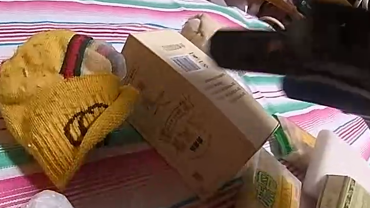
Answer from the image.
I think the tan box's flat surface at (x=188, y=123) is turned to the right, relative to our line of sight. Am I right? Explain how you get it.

Normal (right, down, forward): [-0.41, 0.20, -0.89]
Result: nope

